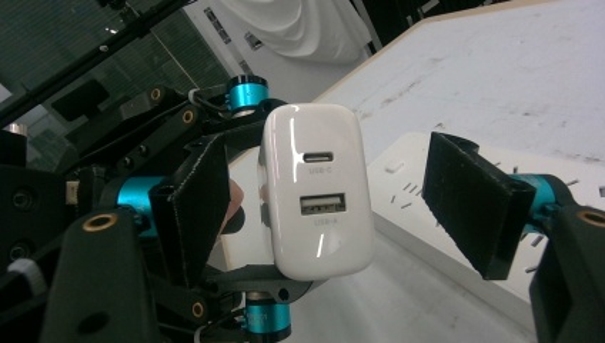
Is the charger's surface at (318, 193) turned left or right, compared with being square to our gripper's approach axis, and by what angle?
7° right
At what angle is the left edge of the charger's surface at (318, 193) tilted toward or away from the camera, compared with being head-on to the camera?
10° toward the camera
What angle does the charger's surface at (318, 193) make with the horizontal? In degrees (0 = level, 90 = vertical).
61°
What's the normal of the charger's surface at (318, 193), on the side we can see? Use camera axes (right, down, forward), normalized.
(0.13, -0.16, -0.98)
